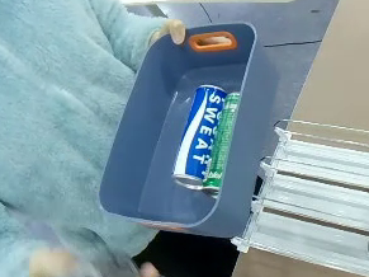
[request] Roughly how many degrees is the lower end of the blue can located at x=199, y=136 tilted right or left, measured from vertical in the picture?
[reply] Left by 16°
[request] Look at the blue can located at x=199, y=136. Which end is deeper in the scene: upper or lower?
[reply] Upper
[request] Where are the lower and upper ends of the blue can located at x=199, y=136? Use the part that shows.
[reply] x=185, y=186 and x=214, y=85
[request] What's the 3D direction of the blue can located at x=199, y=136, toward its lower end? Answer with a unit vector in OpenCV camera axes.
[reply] (-0.27, 0.94, -0.21)
